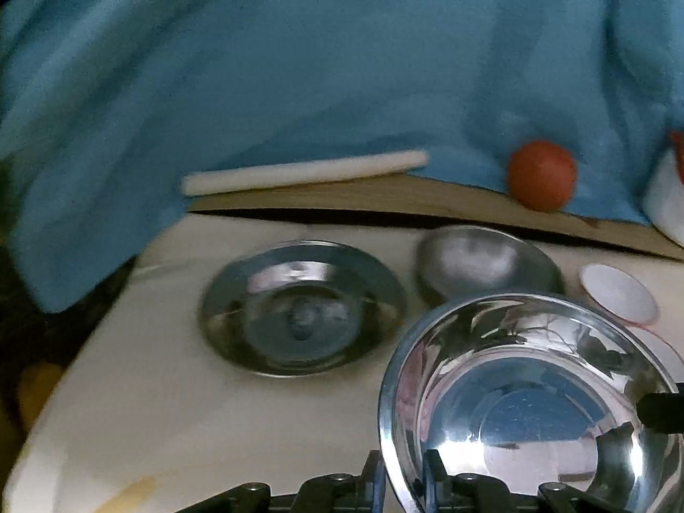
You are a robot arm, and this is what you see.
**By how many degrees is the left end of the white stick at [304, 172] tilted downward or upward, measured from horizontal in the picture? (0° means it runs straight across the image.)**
down by 7°

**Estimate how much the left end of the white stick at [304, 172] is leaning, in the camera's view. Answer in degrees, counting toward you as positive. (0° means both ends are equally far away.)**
8

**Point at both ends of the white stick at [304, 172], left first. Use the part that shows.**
[182, 193] and [428, 163]

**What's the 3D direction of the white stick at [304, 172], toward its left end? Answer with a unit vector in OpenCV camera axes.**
x=-0.97, y=0.13, z=-0.19

